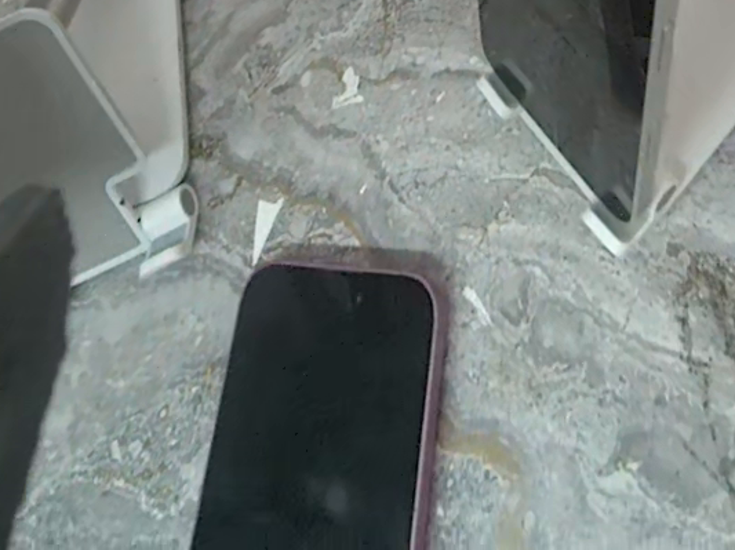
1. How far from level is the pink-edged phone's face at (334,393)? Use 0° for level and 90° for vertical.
2 degrees
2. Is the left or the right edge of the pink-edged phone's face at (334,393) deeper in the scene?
left
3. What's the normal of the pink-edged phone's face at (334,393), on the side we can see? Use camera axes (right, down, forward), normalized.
x=-0.43, y=-0.11, z=-0.90
